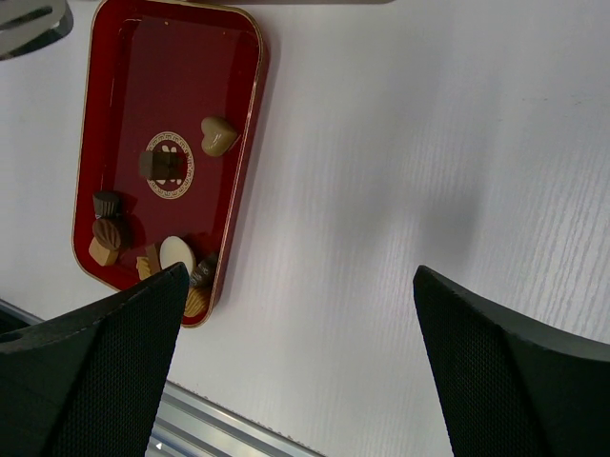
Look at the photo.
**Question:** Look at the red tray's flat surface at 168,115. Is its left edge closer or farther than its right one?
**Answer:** Farther.

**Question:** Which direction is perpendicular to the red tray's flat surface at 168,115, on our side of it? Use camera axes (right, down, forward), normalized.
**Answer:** [-0.42, 0.13, -0.90]

